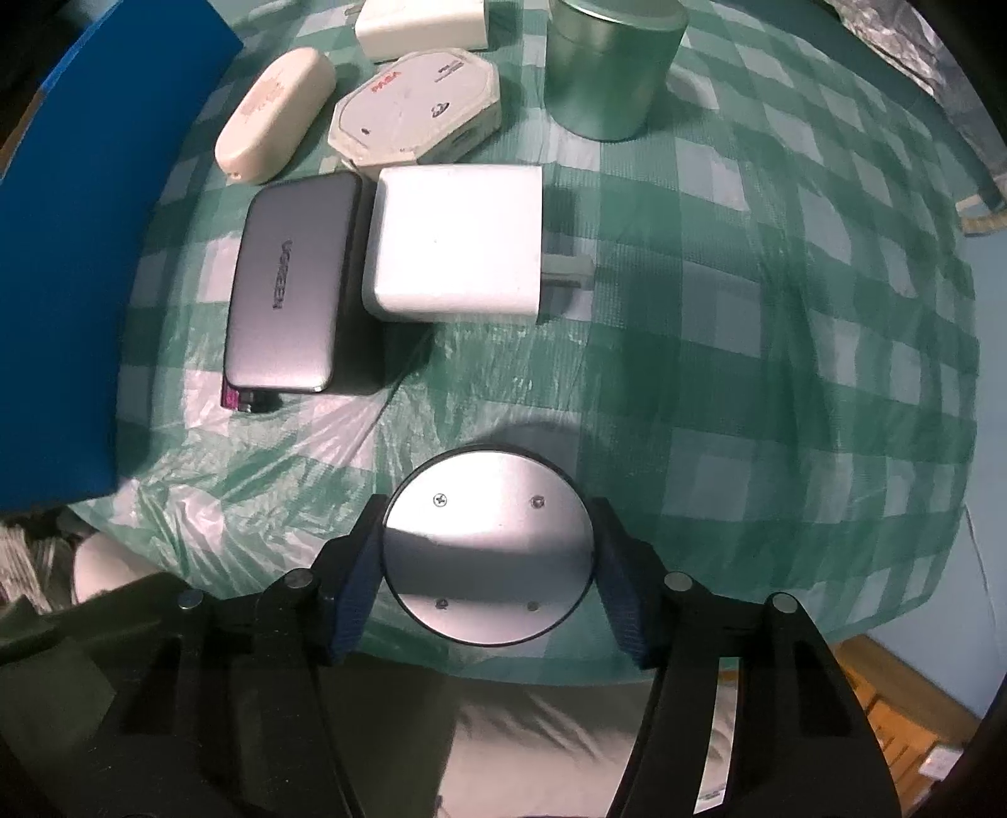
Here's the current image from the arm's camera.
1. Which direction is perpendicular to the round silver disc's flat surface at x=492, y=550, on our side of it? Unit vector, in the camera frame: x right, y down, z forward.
(-0.01, -0.10, -1.00)
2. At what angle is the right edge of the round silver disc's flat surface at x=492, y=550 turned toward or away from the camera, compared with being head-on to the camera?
2 deg toward
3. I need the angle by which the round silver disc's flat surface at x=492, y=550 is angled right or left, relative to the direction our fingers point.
3 deg left
